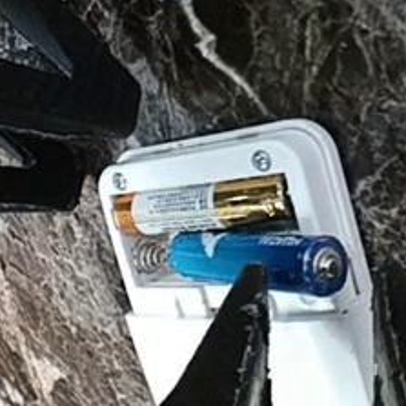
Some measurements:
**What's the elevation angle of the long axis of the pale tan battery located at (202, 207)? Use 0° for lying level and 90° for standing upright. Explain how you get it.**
Ends: left (114, 215); right (290, 195)
Axis, right to left (right, down, forward): (-0.79, 0.11, 0.60)
Up: (-0.57, 0.28, -0.77)
Result: 1 deg.

